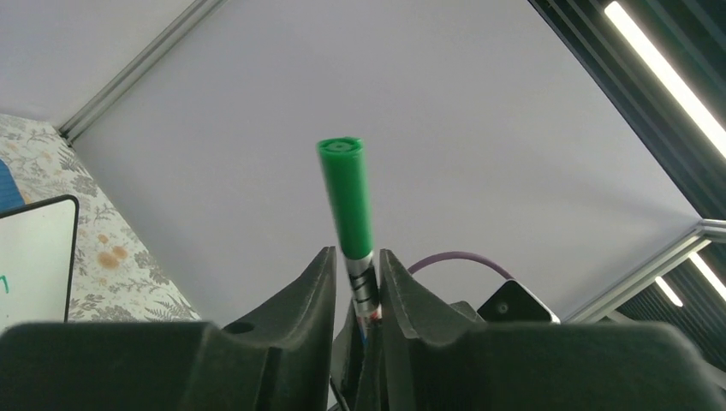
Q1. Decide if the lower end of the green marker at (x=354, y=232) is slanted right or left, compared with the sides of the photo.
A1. Right

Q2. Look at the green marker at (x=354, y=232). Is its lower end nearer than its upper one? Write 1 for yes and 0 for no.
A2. 0

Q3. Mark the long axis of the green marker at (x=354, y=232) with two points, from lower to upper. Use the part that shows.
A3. (x=373, y=330) and (x=336, y=138)

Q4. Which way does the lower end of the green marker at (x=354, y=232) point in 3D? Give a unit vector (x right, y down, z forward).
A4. x=0.11, y=0.73, z=0.67

